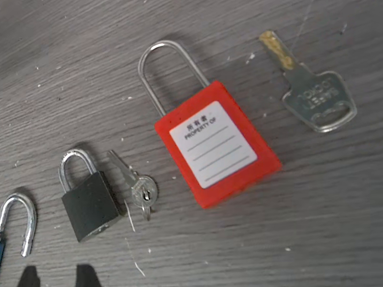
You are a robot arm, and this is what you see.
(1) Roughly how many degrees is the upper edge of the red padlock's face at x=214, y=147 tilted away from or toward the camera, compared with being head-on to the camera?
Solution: Away by 6°.
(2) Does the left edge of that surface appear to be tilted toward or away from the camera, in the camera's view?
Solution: Away.
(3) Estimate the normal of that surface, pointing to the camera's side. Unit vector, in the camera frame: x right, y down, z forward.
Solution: [-0.25, -0.11, -0.96]
